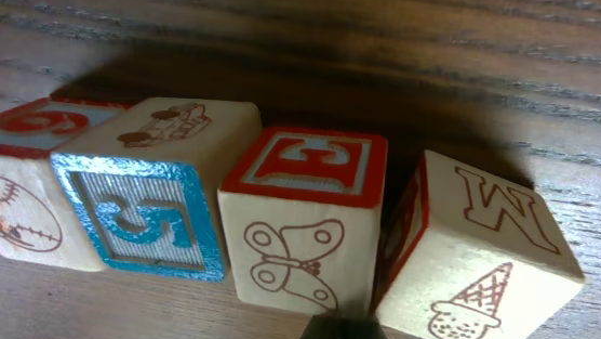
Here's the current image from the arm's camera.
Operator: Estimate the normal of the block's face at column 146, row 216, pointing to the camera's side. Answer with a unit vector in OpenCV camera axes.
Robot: [-0.24, 0.50, -0.83]
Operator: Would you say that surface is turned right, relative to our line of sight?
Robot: No.
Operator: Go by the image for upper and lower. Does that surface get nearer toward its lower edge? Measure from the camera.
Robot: No.
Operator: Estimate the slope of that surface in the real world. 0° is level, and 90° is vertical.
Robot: 1 degree.
